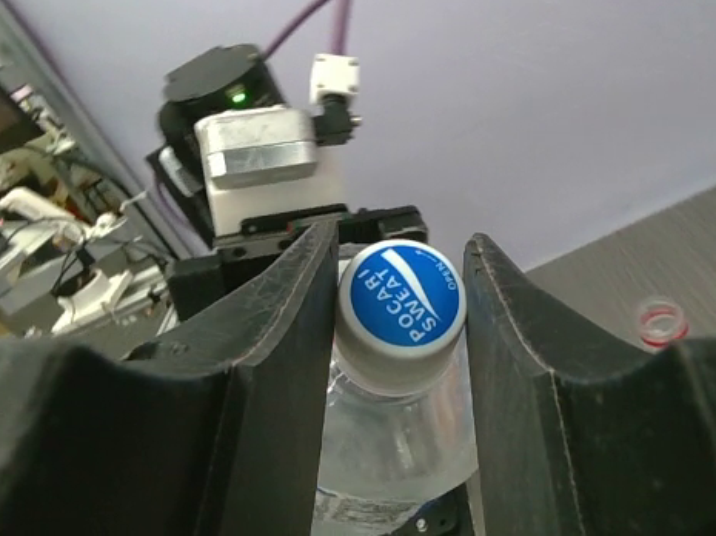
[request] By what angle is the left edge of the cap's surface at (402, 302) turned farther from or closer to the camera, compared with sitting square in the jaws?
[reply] Closer to the camera by 6°
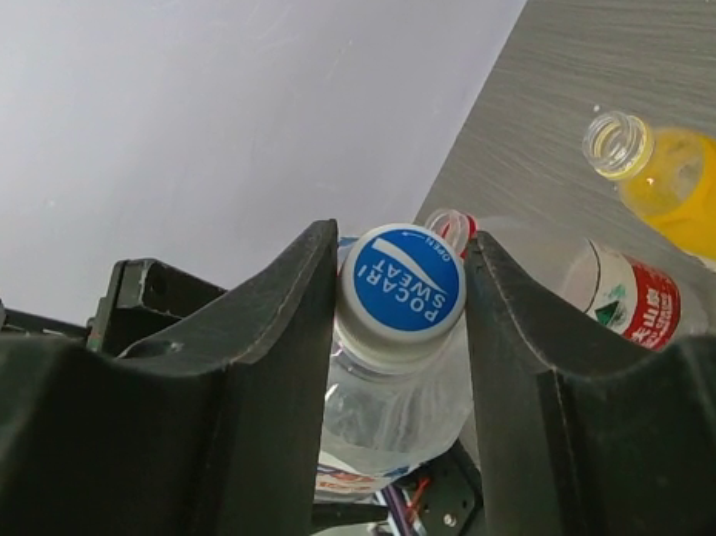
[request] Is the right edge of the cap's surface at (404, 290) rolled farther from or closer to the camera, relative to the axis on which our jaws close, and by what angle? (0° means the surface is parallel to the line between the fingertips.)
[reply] Farther from the camera by 12°
